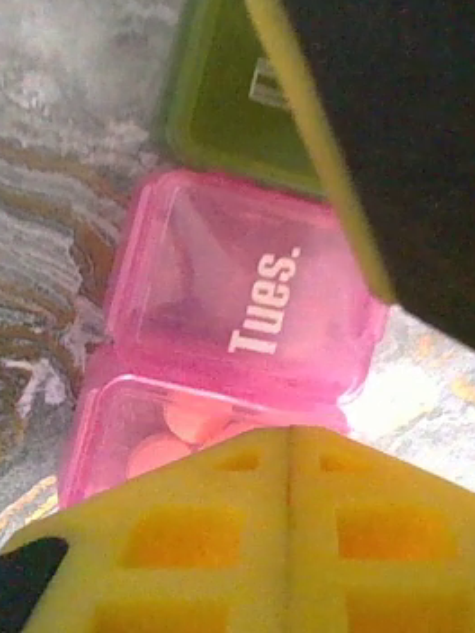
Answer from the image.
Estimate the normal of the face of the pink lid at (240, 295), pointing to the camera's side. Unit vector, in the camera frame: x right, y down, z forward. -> x=0.29, y=0.25, z=-0.92
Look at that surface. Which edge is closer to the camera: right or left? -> The left edge.
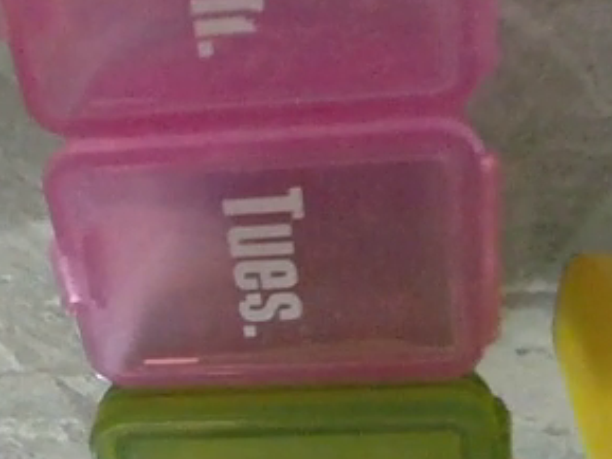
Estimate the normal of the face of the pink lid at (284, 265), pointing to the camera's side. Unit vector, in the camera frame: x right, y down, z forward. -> x=-0.01, y=0.59, z=-0.81
